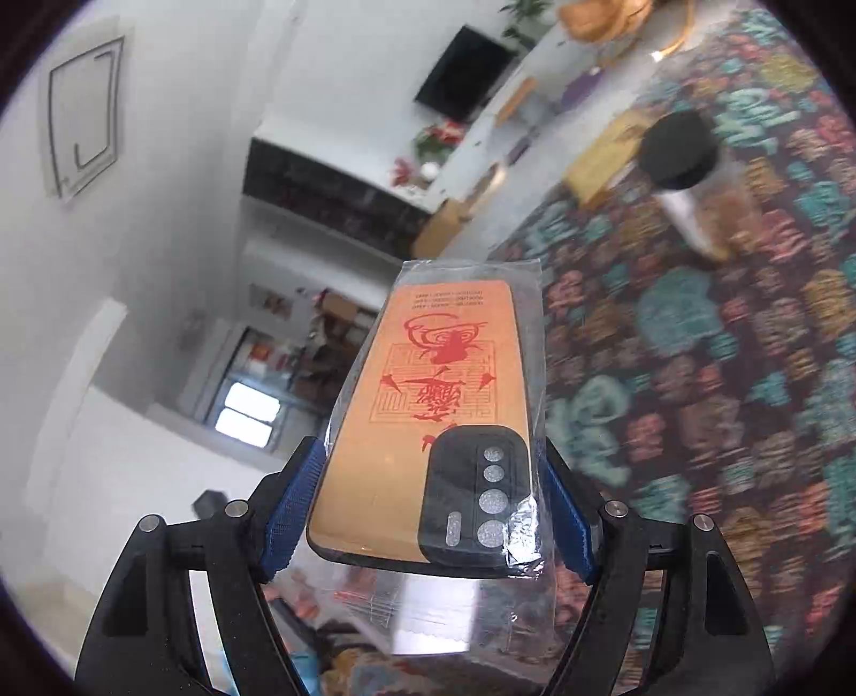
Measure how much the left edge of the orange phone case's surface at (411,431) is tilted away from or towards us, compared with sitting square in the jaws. 8 degrees away
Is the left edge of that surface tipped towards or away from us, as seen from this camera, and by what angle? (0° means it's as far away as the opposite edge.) 11 degrees away
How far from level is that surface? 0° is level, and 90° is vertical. 54 degrees
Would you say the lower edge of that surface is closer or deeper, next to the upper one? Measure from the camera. Closer
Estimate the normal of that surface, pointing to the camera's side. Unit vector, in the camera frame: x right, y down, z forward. (-0.12, -0.72, -0.69)
